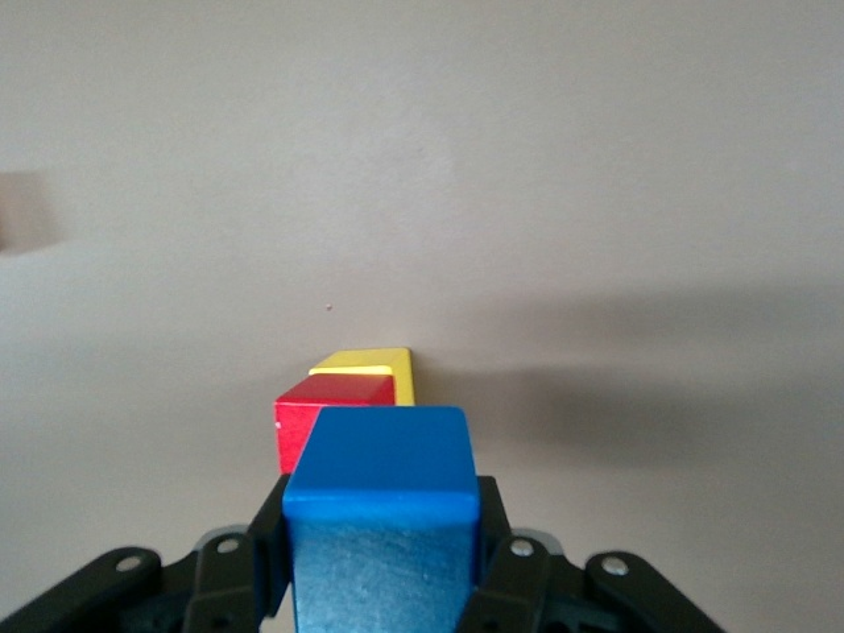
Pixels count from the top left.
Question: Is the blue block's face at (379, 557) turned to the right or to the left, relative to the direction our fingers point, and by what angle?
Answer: 1° to the right

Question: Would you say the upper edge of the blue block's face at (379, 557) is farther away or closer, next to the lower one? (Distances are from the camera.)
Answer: closer

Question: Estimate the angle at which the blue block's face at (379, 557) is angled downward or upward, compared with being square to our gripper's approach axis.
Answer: 5° downward

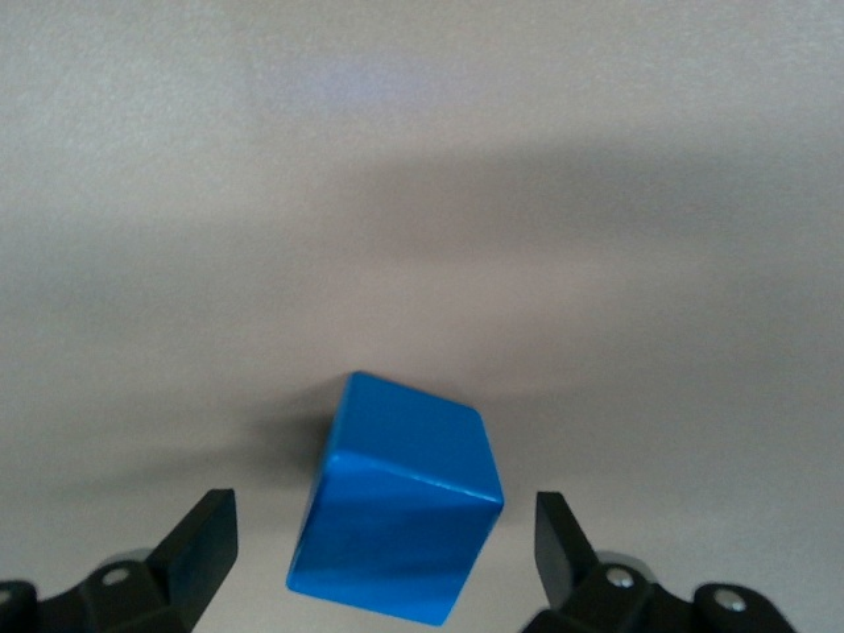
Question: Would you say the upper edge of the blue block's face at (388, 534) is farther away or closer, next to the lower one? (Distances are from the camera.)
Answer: closer

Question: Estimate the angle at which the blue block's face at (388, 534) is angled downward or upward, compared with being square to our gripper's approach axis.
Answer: 12° downward

